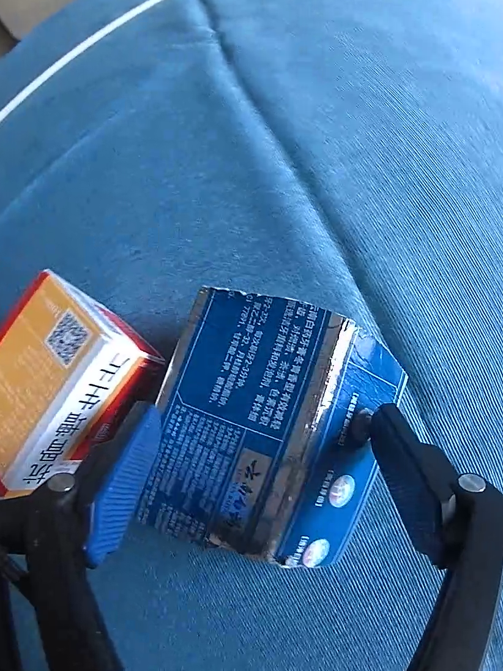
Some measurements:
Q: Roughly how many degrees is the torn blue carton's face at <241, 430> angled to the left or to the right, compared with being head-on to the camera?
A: 24 degrees to the left.
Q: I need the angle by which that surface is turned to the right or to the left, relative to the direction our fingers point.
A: 24 degrees to the left.
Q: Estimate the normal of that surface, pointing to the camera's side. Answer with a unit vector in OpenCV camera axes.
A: (-0.38, -0.23, -0.90)
